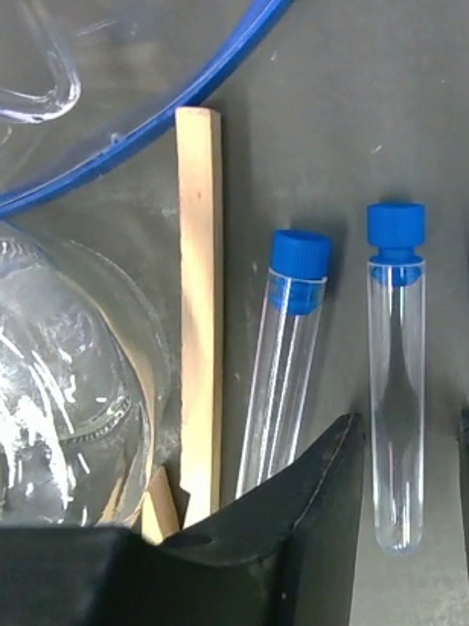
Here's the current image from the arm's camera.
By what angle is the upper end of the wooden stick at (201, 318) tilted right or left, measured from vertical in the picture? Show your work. Ends: upper (203, 107); lower (201, 523)
Result: 0 degrees
